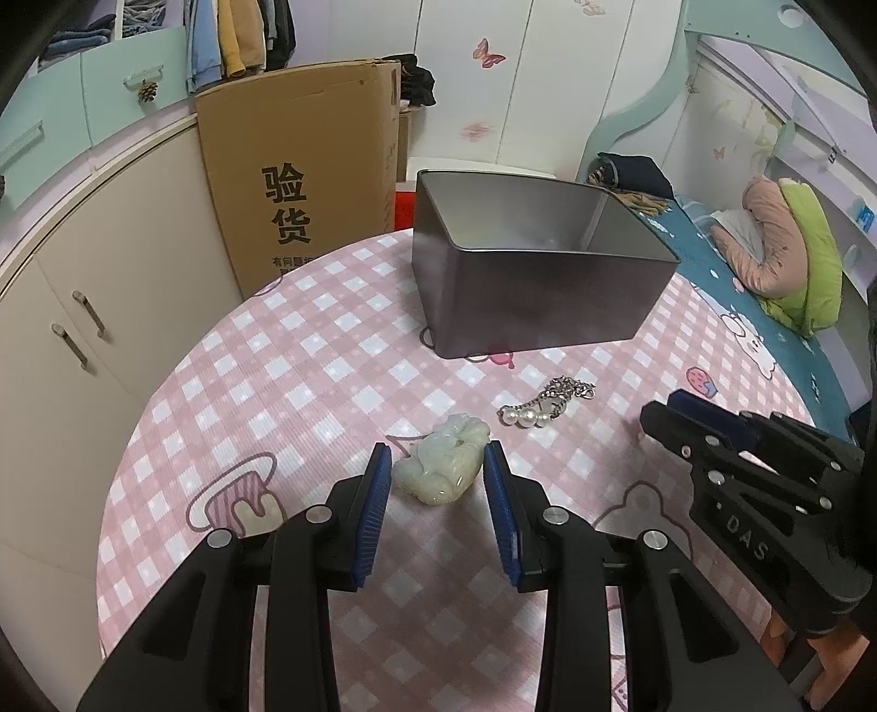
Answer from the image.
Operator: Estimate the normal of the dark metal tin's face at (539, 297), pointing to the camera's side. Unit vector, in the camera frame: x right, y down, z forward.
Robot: [0.19, 0.77, -0.61]
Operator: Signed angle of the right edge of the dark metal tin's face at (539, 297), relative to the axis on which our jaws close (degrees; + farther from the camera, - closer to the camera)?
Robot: 11
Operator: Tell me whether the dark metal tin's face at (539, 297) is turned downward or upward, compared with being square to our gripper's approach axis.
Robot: downward
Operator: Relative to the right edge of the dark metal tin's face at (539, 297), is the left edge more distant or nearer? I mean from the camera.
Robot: nearer
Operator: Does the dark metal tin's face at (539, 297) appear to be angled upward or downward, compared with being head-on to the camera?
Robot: downward
